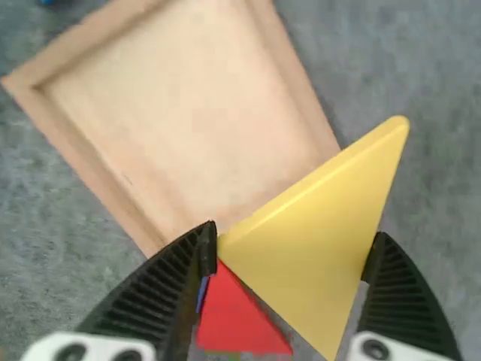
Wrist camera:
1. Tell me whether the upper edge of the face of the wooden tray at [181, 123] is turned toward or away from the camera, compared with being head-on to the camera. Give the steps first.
Normal (right, down, forward): x=0.05, y=0.40, z=-0.91
Result: toward
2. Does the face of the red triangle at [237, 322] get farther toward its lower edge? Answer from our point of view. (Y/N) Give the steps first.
Normal (right, down, forward): x=0.03, y=0.42, z=-0.91
Result: Y
